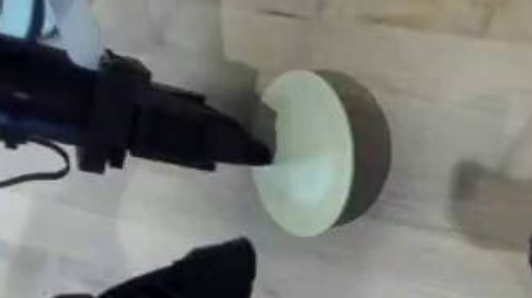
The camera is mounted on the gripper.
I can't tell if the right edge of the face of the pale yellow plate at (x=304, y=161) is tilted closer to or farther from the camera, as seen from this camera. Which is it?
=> closer
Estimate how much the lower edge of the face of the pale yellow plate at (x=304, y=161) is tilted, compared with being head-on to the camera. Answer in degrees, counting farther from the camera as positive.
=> 3
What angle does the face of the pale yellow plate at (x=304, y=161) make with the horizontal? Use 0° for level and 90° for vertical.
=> 21°
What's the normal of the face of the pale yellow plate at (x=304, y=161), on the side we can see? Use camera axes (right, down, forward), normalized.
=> (-0.77, 0.02, -0.64)
